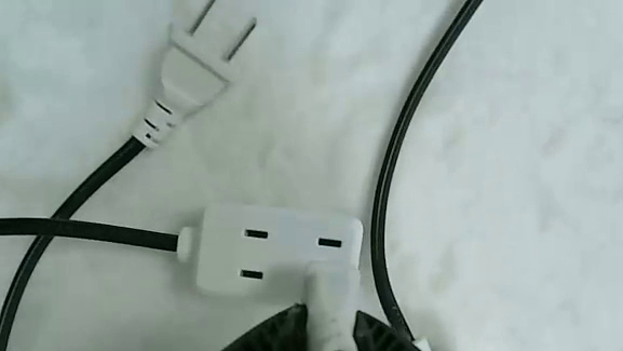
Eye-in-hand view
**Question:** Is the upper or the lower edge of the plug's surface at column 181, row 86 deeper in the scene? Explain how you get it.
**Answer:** Normal (right, down, forward): (-0.10, -0.13, -0.99)
Result: Upper.

